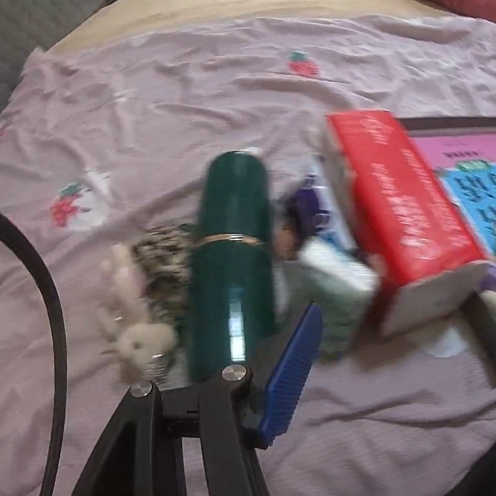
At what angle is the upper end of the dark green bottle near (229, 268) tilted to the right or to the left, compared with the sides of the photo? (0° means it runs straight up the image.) right by 6 deg
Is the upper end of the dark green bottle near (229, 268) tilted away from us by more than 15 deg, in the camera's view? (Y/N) Y
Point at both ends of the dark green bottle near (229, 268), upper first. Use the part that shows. (247, 152) and (225, 385)
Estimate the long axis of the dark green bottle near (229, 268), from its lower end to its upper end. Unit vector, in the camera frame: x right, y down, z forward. [0.09, -0.82, 0.56]
